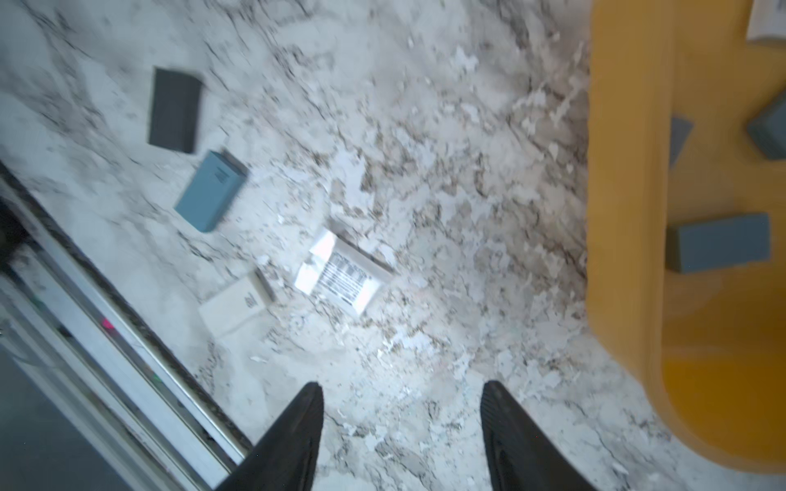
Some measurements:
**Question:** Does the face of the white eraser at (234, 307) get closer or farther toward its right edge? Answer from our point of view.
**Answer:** closer

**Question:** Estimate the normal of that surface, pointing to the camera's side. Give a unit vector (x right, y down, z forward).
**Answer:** x=-0.09, y=0.12, z=-0.99

